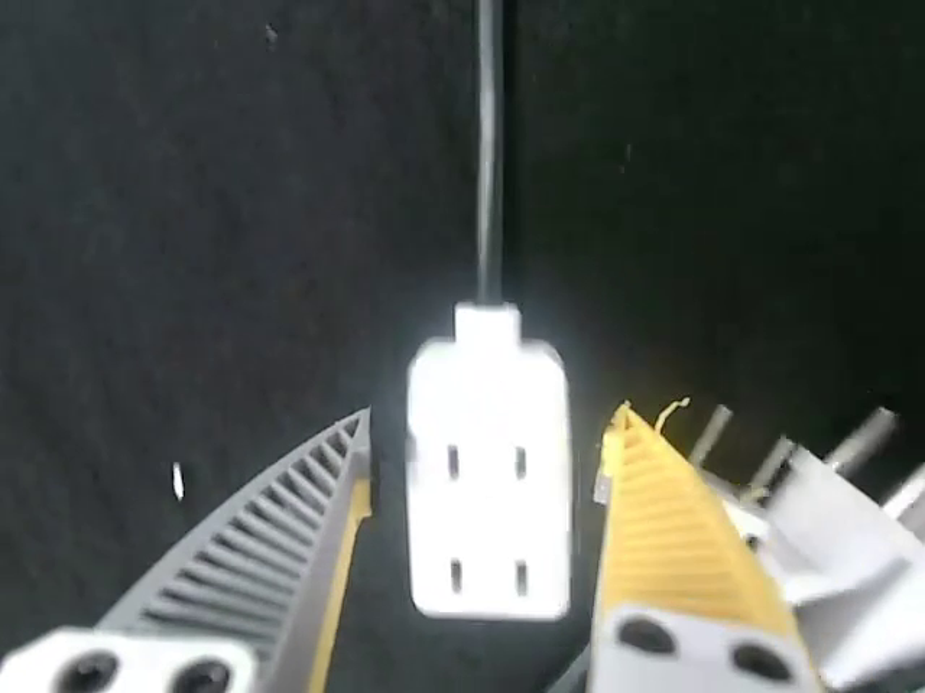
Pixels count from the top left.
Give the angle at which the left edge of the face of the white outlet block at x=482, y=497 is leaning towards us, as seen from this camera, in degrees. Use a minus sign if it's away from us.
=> -5
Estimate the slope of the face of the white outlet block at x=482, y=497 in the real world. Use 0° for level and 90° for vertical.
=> 6 degrees
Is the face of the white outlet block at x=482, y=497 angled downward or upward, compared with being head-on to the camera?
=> down
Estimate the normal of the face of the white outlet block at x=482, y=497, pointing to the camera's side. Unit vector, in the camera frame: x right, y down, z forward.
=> x=-0.11, y=0.14, z=-0.98
